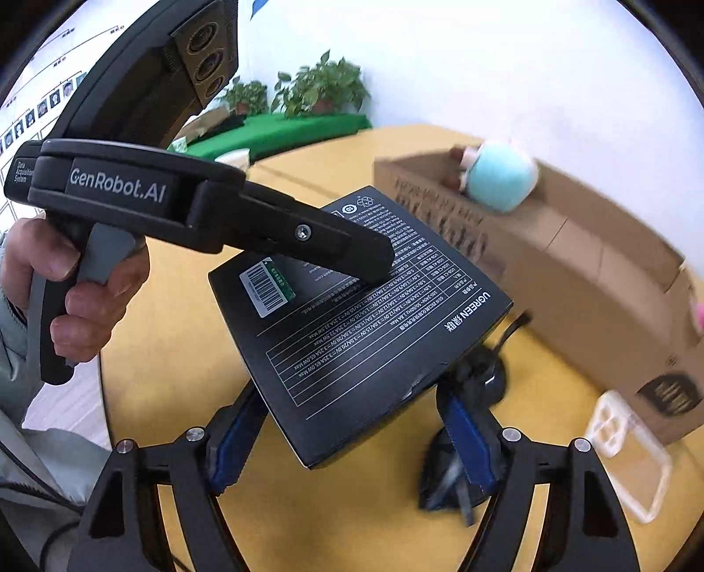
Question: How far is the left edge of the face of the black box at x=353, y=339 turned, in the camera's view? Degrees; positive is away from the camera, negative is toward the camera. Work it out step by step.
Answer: Normal (right, down, forward): x=-0.03, y=-0.52, z=-0.85
Result: 2

